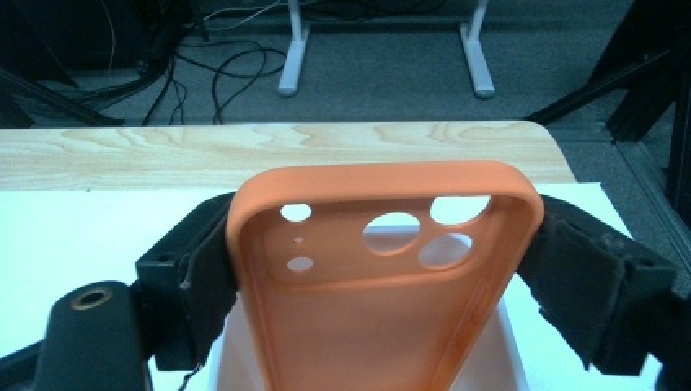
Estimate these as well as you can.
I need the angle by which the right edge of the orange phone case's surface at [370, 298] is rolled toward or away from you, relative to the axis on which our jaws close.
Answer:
Away from me by 5°.
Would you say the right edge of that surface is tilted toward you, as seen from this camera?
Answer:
No.
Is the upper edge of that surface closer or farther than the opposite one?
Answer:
Closer.
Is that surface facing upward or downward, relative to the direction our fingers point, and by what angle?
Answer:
Downward by 15°.
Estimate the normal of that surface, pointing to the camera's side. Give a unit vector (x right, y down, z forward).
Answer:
[0.08, 0.55, -0.83]
